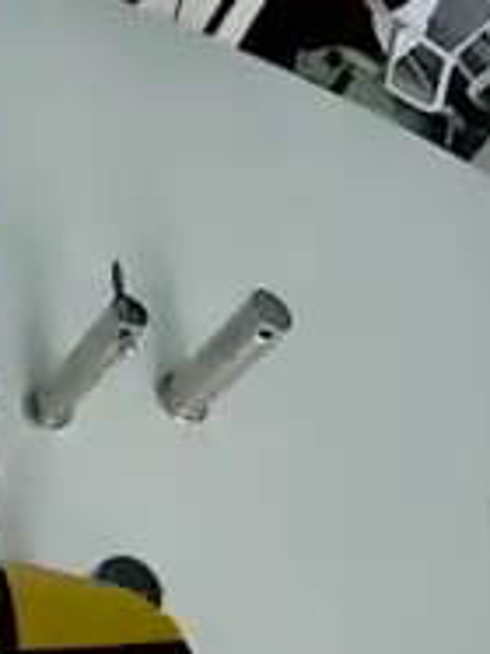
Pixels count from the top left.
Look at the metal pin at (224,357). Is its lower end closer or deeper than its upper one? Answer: Deeper.
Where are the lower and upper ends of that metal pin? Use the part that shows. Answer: (168,413) and (279,300)
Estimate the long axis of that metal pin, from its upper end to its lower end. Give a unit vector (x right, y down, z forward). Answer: [-0.58, 0.60, 0.55]
